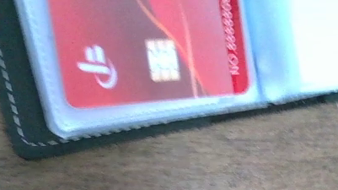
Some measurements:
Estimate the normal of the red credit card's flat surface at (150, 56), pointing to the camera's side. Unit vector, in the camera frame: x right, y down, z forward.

[0.34, -0.23, -0.91]

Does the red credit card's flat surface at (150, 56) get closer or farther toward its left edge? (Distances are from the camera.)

Closer

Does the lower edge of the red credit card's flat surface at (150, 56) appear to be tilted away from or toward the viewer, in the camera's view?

Toward

